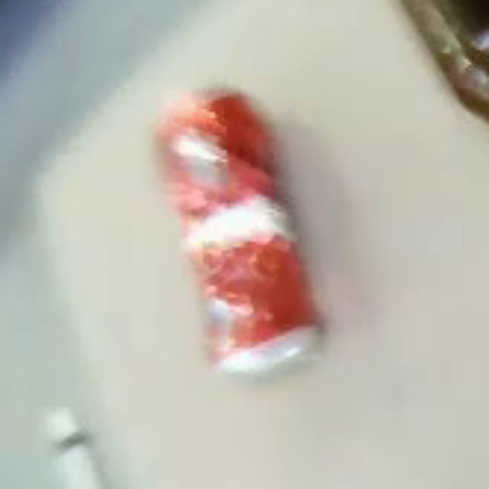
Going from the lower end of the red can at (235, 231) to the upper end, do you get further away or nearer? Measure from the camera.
Further away.
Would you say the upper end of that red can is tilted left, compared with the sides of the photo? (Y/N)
Y
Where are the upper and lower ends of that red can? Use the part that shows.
(203, 91) and (274, 370)
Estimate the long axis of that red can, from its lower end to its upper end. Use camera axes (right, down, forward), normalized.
(-0.25, -0.90, 0.36)
